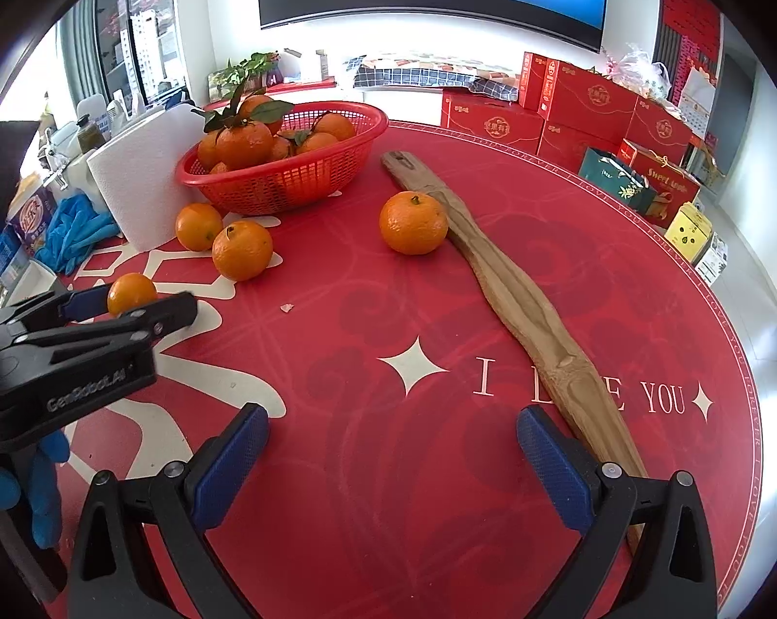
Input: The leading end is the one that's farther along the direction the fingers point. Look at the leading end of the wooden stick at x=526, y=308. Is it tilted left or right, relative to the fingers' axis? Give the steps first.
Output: Ends: upper x=391, y=147; lower x=625, y=490
Axis, lower to upper (right, down, forward): [-0.32, -0.75, 0.58]
Fingers: [0.01, -0.22, 0.97]
Result: Left.
